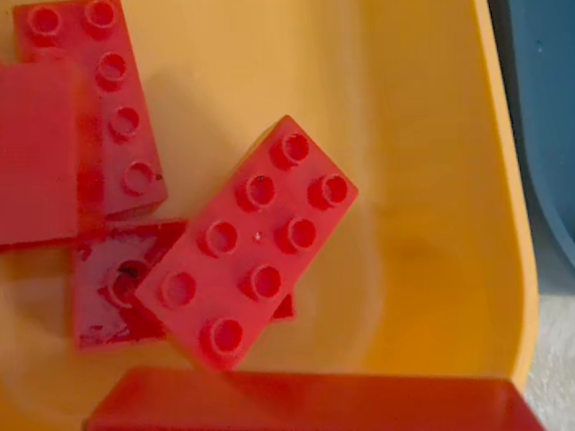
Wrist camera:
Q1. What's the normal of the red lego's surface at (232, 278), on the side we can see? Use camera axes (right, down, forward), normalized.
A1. [0.30, -0.14, -0.94]

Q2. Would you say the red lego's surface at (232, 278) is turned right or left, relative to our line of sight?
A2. Right

